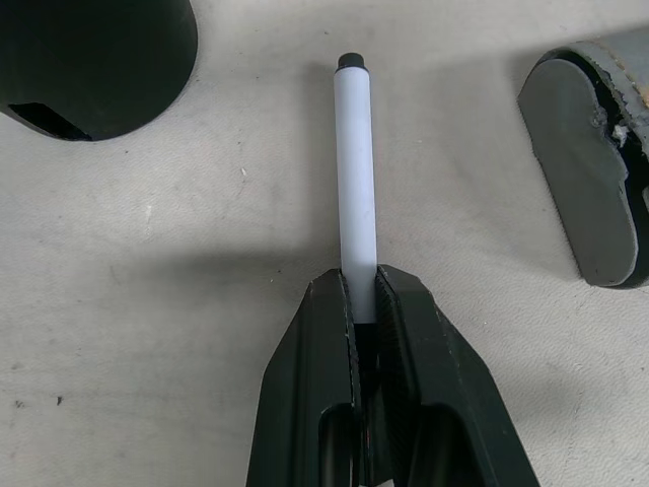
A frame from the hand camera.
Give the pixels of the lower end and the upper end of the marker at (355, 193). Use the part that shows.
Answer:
(362, 323) and (348, 54)
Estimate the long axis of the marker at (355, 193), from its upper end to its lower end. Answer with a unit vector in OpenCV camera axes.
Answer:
x=0.03, y=0.97, z=-0.25
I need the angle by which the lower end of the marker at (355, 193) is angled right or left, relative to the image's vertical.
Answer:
3 degrees right
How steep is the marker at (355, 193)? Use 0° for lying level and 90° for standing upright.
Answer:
2 degrees
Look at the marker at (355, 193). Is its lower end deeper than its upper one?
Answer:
No
